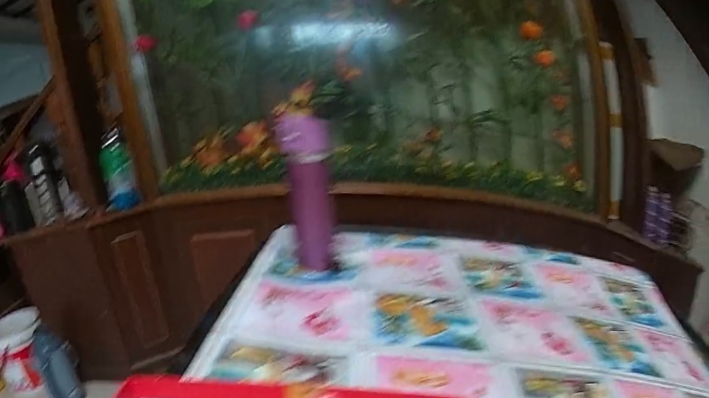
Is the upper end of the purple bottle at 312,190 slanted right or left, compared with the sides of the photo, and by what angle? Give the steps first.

Ends: upper 302,109; lower 318,272
Result: Left by 6°

